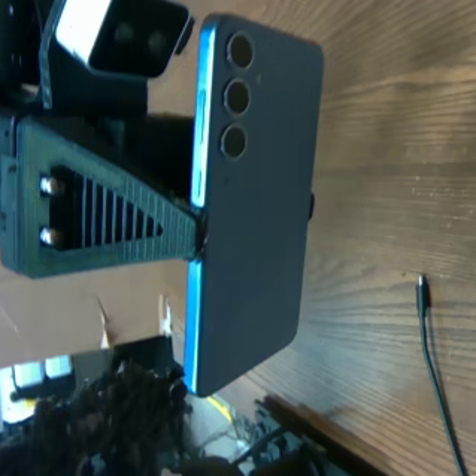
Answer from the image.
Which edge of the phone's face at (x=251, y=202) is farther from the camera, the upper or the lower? Lower.
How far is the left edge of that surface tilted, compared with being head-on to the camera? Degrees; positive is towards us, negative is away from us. 51
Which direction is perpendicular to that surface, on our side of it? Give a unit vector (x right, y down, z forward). x=0.75, y=0.23, z=-0.62
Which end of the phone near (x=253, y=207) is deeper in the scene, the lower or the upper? Lower.
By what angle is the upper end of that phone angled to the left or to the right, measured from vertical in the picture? 5 degrees right.
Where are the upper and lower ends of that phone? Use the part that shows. (x=271, y=23) and (x=236, y=394)
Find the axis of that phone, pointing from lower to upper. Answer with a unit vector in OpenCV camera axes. x=0.08, y=-0.96, z=-0.26
